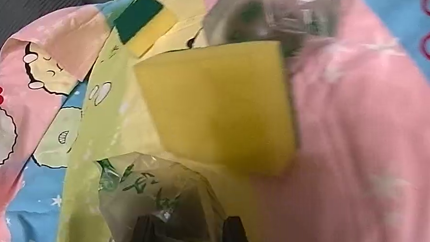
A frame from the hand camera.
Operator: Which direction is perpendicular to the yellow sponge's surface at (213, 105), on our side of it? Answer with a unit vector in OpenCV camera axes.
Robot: x=-0.53, y=0.45, z=-0.72
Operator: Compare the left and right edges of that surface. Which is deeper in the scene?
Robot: left
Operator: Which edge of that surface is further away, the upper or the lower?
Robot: lower
